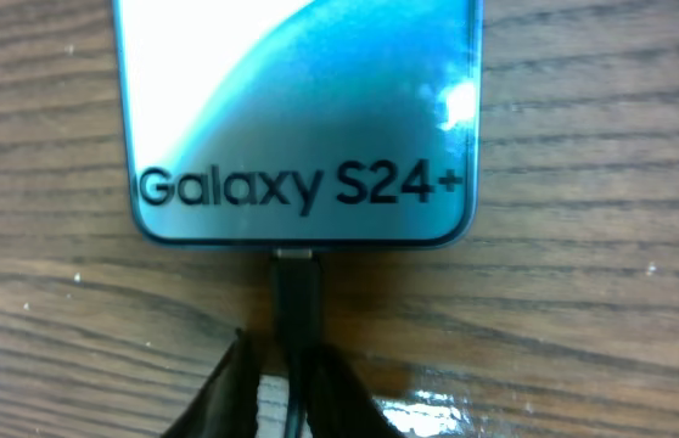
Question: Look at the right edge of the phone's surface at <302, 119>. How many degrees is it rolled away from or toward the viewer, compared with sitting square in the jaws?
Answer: toward by 8°

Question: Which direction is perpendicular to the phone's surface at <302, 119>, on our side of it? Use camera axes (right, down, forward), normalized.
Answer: (-0.04, 0.15, -0.99)

